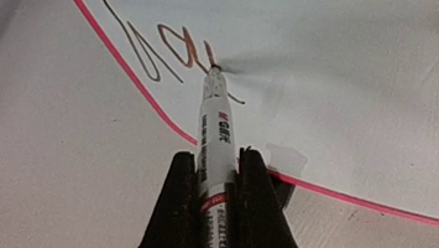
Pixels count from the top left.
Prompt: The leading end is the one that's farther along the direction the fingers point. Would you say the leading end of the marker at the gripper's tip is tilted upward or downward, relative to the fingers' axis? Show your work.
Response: Ends: upper [217, 66]; lower [215, 247]
Axis, lower to upper (right, down, forward): x=0.00, y=-0.53, z=0.85
Fingers: x=0.00, y=-0.76, z=0.65
Result: downward

